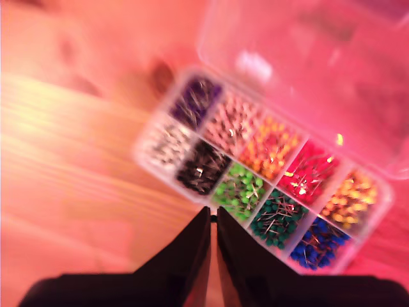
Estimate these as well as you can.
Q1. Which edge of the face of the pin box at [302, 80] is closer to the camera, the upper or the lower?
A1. lower

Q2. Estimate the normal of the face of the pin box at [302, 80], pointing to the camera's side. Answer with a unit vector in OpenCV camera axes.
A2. (-0.09, -0.10, -0.99)

